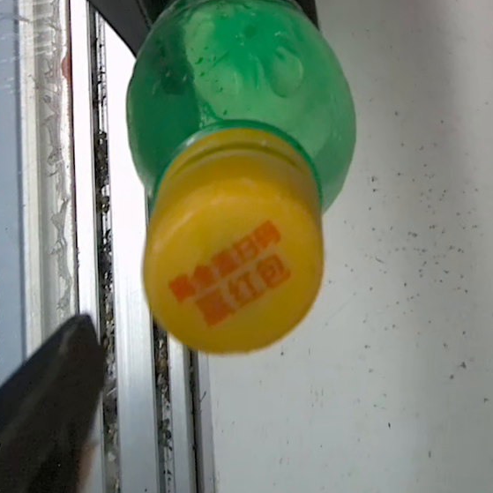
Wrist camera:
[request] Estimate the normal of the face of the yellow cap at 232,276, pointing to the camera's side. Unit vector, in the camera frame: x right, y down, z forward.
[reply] x=0.03, y=0.47, z=-0.88
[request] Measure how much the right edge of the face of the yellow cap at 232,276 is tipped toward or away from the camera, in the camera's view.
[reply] 1 deg away from the camera
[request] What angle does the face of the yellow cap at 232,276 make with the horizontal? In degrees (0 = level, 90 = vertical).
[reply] 14 deg
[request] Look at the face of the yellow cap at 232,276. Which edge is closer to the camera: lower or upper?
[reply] The upper edge
